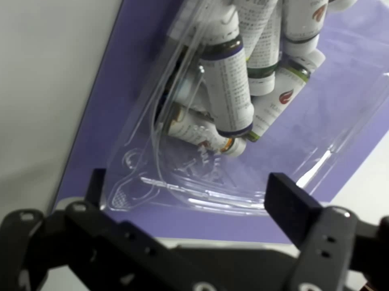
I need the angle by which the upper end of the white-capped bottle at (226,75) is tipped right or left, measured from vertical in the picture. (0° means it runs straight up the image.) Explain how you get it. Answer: Ends: upper (217,8); lower (234,137)
Result: 7 deg left.
